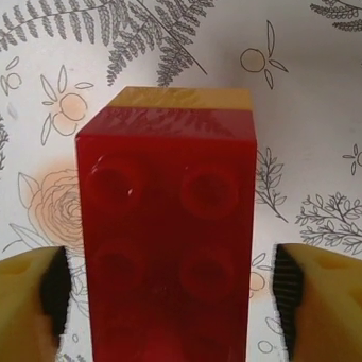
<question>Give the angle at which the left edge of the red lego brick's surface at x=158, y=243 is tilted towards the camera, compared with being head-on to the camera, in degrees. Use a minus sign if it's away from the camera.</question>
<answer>-7</answer>
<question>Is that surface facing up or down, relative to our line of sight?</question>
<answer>Down.</answer>
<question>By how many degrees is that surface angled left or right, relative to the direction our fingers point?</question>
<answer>Left by 6 degrees.</answer>
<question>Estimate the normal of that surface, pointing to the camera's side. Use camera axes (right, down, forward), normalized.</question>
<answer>[-0.06, 0.33, -0.94]</answer>
